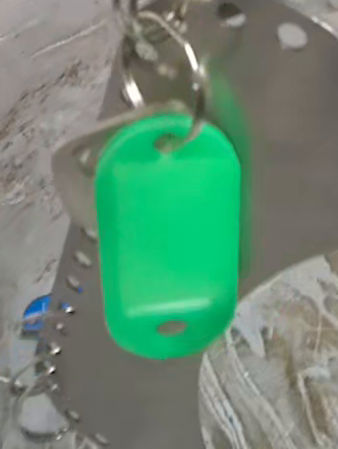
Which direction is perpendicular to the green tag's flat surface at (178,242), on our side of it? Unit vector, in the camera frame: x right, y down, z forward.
(0.04, 0.55, -0.83)
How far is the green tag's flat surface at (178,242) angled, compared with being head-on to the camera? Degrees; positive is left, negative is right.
-3
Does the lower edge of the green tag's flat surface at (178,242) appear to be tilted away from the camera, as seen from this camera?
Yes.
